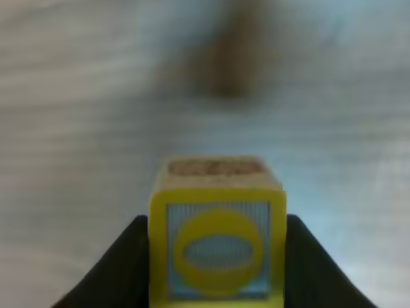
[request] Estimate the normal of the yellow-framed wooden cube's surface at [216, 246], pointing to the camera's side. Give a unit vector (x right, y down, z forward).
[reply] (0.01, 0.15, -0.99)
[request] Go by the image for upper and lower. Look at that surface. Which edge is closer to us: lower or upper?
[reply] upper
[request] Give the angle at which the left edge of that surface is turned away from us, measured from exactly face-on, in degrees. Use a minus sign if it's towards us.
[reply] -3
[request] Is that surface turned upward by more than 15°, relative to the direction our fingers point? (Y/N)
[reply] Y
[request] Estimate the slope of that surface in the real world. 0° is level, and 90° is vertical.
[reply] 18°
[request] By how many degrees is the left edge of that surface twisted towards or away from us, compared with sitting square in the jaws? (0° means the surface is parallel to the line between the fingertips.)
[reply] towards by 2°
